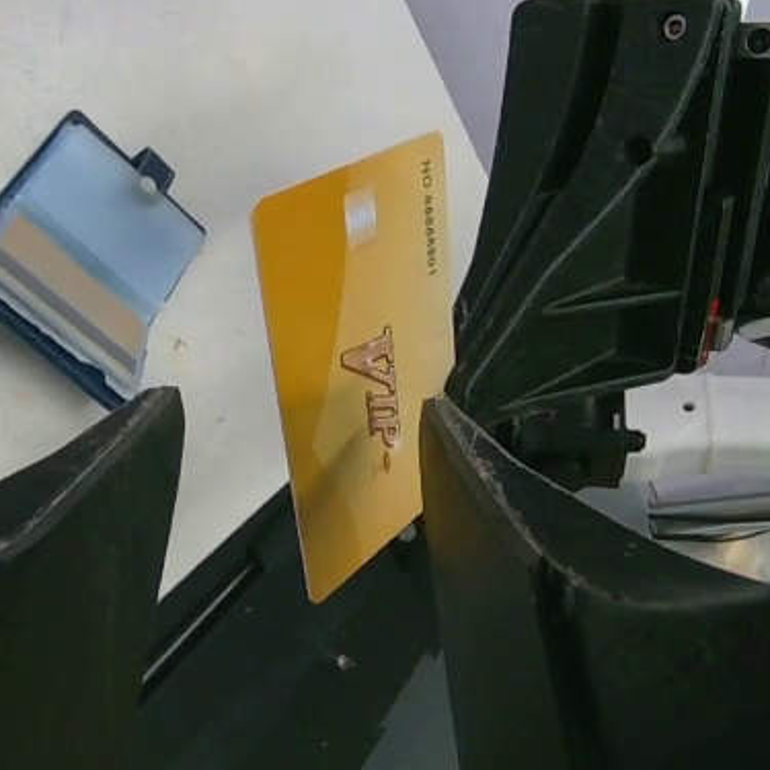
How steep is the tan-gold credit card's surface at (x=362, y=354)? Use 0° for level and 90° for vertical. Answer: 25 degrees
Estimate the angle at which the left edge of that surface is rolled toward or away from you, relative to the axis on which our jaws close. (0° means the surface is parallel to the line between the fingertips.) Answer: toward me by 46 degrees
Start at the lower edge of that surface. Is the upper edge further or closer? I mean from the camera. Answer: closer
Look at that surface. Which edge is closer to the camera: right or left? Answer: the left edge
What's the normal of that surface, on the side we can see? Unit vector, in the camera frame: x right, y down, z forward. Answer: [0.75, 0.23, -0.62]
